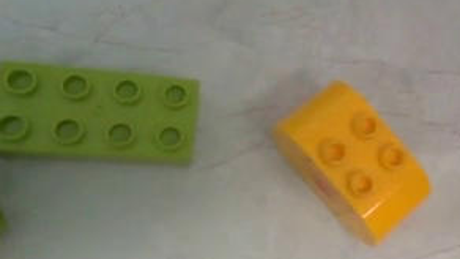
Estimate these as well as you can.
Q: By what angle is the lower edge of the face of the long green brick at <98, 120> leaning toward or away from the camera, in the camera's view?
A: 12° toward the camera
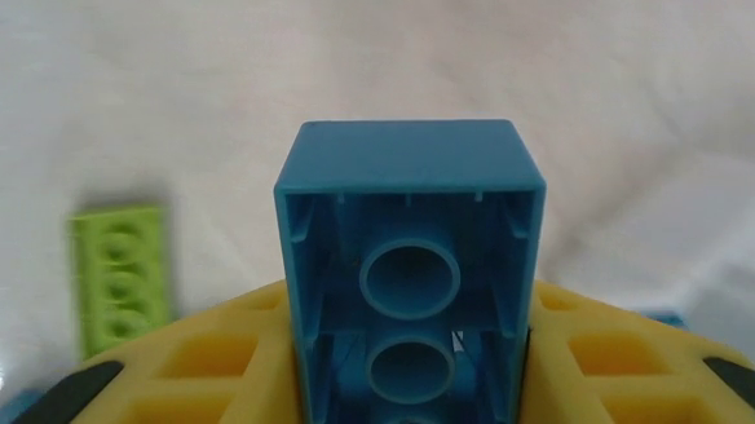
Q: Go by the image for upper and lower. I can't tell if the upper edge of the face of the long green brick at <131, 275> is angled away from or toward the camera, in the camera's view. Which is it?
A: toward the camera
